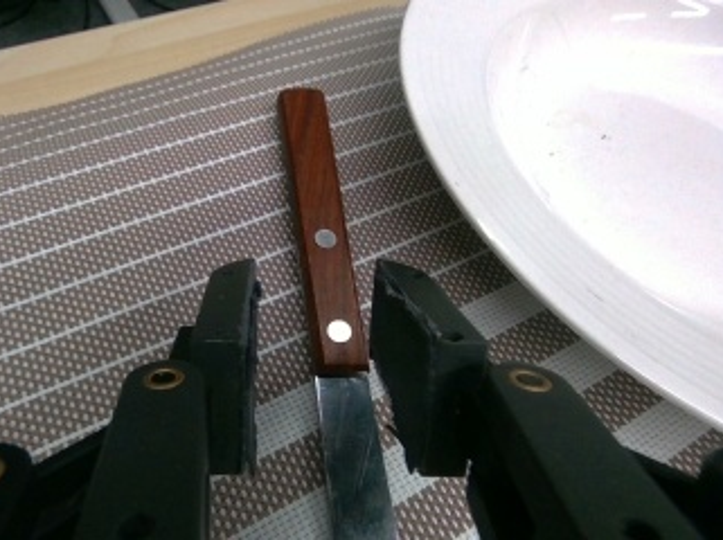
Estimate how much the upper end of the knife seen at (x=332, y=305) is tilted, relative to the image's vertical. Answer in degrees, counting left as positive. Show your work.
Ends: upper (x=302, y=87); lower (x=362, y=539)
Result: 8
